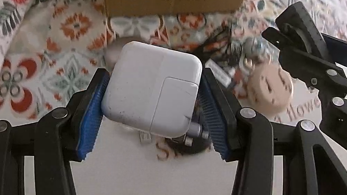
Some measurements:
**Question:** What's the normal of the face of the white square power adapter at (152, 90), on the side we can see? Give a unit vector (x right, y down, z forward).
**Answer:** [0.05, -0.22, -0.97]

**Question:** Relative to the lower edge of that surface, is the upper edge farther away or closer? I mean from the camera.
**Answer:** Farther away.

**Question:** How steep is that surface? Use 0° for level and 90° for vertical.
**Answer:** 11°.

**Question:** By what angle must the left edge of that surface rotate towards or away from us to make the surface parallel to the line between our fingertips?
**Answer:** Turn it 3° towards us.

